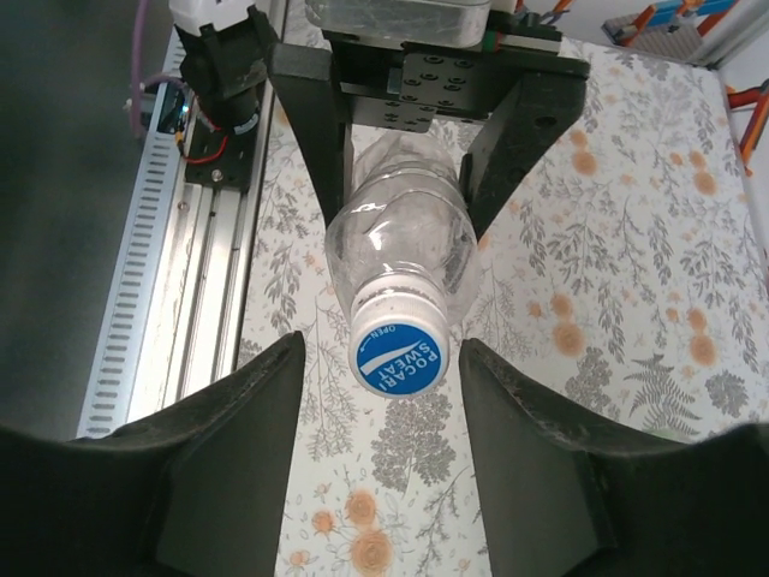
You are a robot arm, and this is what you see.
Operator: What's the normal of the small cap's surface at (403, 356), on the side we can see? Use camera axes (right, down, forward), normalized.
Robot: (-0.03, 0.48, -0.88)
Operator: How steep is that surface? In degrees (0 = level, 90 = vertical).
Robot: 48°
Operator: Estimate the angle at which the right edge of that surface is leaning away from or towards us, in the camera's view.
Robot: 0°
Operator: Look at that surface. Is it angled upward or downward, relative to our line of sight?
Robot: downward
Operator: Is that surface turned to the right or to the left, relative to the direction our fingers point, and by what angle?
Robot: 1° to the left
